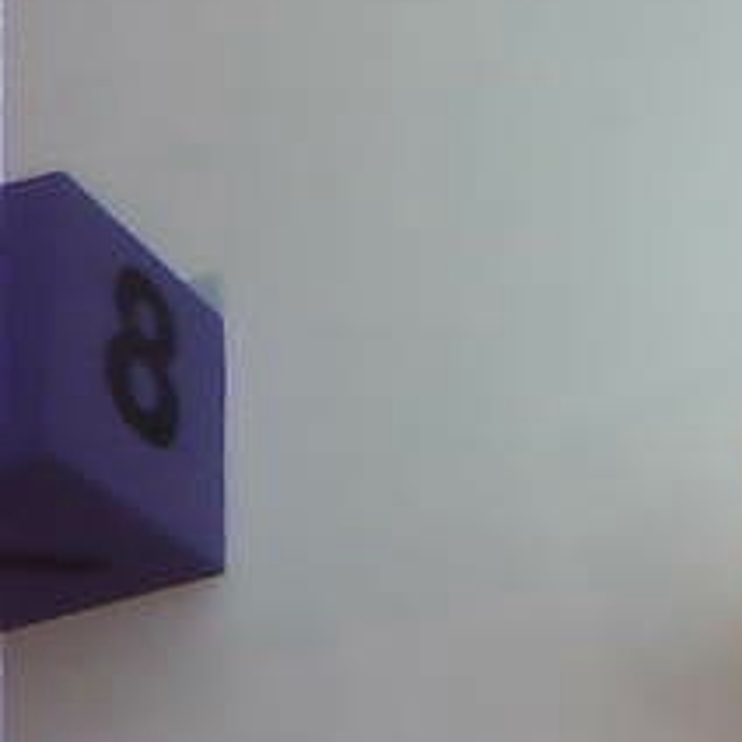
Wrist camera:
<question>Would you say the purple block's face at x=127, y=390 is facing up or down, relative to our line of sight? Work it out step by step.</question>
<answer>Normal (right, down, forward): (0.91, -0.25, -0.33)
Result: up</answer>
